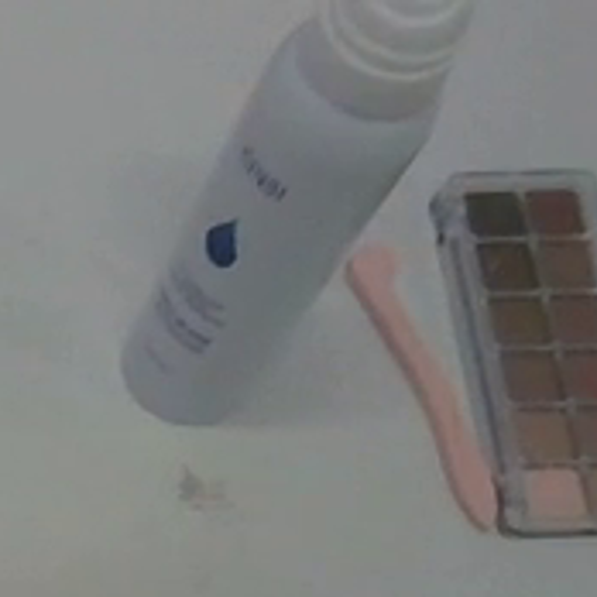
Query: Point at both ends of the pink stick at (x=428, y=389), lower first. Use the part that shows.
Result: (x=497, y=529) and (x=357, y=247)
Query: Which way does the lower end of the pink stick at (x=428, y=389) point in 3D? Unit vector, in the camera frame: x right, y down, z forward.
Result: (0.42, 0.81, -0.41)
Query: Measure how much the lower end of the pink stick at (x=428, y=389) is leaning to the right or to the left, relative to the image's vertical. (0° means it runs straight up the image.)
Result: 26 degrees right.
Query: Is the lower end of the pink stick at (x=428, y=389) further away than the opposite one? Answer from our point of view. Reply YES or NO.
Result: NO
